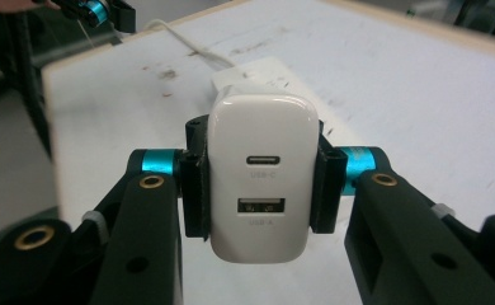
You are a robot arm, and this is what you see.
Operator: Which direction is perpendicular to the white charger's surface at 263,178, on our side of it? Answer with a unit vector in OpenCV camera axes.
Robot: [0.04, 0.23, -0.97]
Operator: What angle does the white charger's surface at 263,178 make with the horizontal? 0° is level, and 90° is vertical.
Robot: 58°
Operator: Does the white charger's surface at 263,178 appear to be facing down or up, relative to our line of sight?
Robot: Down
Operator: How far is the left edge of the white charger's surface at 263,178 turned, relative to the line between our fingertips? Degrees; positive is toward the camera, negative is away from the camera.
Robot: -2
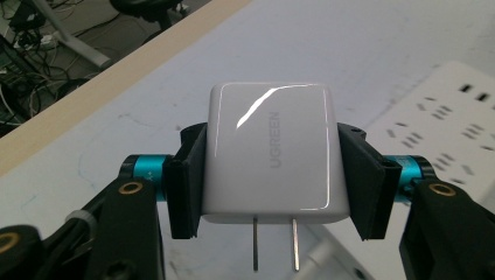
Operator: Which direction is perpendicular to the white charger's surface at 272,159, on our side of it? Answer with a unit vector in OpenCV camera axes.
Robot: [-0.07, -0.38, -0.92]
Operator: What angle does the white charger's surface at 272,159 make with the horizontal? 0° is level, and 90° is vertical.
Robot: 11°
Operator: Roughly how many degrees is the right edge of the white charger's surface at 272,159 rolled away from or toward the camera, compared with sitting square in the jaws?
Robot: Toward the camera by 4°
